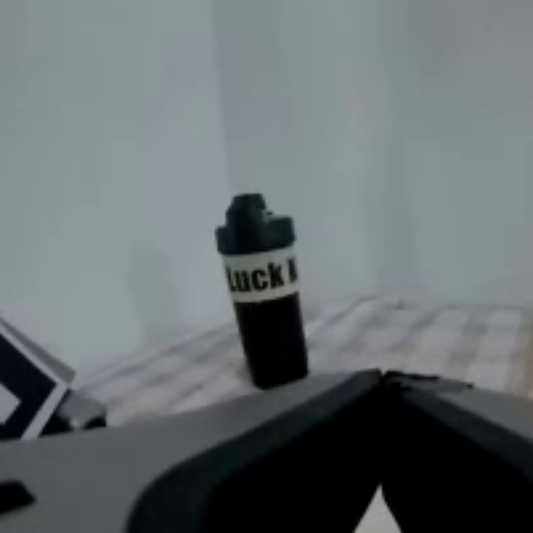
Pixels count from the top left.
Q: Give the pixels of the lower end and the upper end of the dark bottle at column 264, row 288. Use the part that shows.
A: column 283, row 385 and column 248, row 194
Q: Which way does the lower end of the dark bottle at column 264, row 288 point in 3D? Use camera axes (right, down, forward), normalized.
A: (0.16, 0.95, 0.26)
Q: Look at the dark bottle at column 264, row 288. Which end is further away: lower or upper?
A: The lower end
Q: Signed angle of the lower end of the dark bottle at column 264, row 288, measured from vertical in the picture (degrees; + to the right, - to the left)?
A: 10
